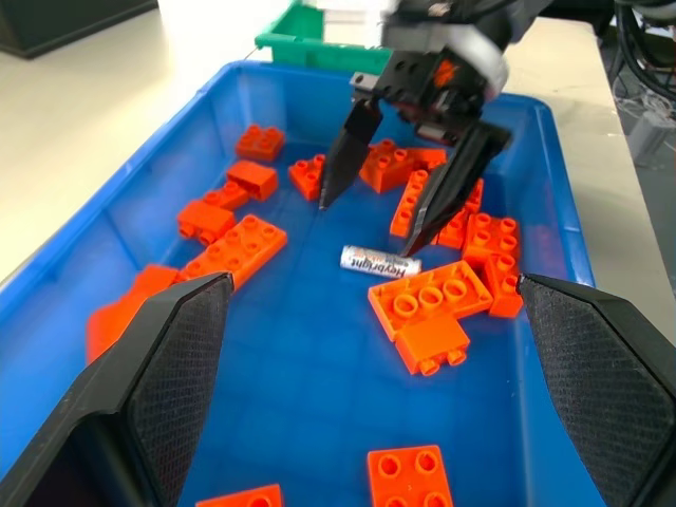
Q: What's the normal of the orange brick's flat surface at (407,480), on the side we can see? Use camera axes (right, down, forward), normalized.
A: [-0.08, -0.77, -0.63]
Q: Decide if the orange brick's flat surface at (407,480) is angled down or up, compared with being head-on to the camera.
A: Up
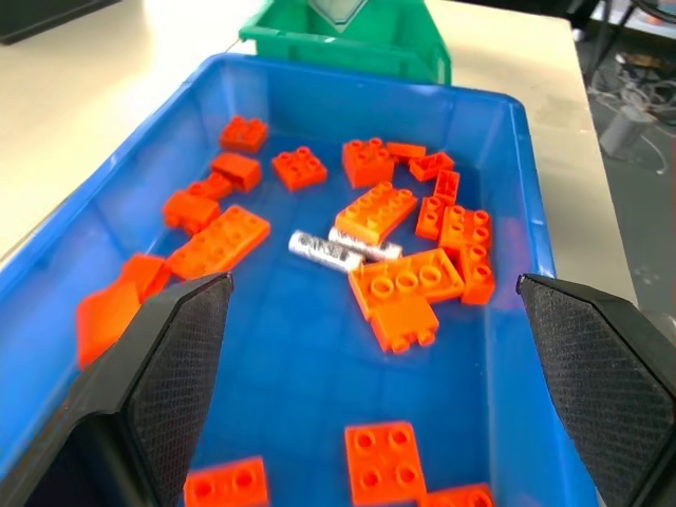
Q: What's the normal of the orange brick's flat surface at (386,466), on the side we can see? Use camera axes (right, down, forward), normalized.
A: [-0.01, -0.65, -0.76]
